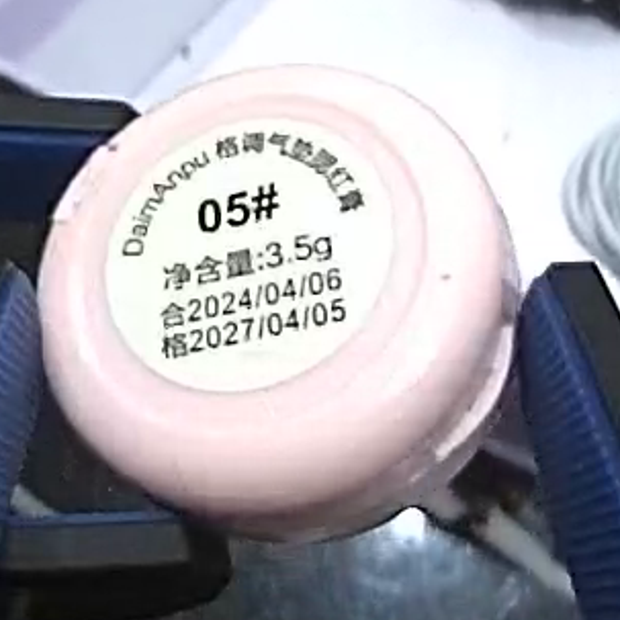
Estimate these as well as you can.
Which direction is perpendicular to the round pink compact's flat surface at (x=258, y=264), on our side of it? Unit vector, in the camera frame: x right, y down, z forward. [-0.26, -0.35, -0.90]
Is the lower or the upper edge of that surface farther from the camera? the upper edge
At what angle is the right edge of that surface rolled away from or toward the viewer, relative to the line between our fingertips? toward the viewer by 16°
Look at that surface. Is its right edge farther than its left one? no
